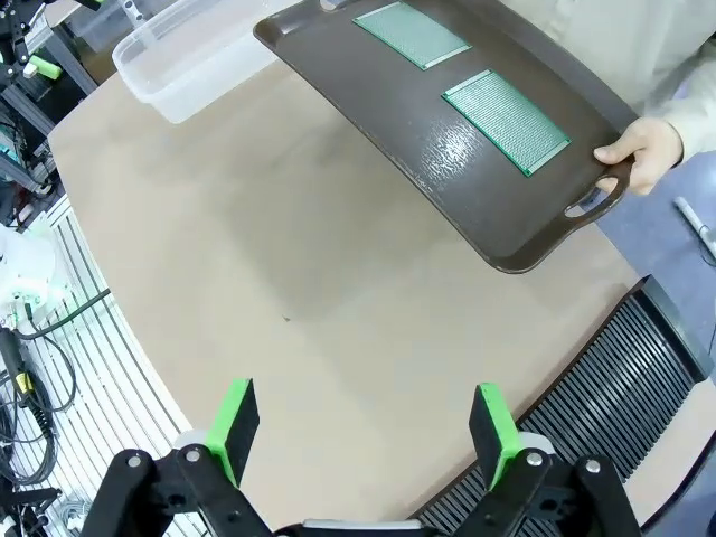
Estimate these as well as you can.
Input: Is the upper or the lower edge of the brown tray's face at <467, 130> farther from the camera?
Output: the upper edge
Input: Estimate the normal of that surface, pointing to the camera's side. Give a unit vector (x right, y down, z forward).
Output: [-0.01, -0.32, -0.95]
